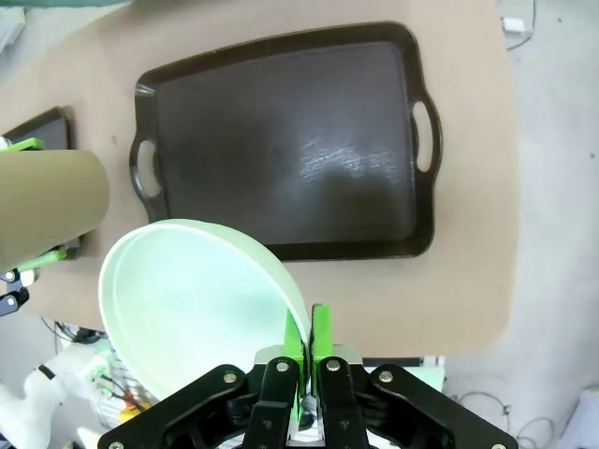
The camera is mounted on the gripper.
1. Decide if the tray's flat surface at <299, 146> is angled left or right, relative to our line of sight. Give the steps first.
Normal (right, down, forward): [-0.22, 0.20, -0.95]
Result: Left.
